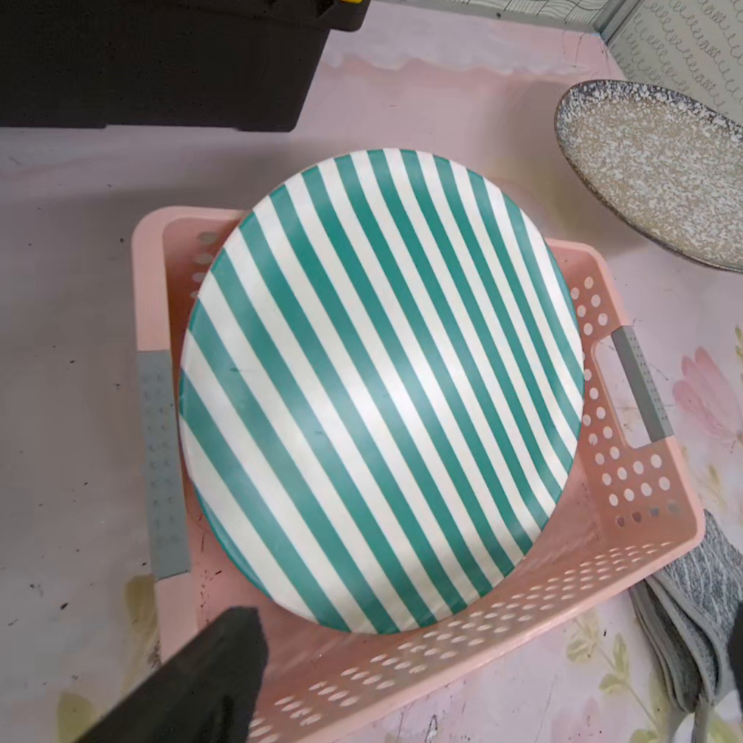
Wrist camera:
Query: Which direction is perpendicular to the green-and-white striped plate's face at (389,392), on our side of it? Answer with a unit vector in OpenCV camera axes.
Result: (0.41, 0.01, -0.91)
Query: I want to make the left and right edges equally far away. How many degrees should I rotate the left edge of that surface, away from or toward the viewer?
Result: Turn it away from the viewer by 26 degrees
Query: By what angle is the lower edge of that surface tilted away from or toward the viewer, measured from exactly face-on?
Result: Away by 3 degrees
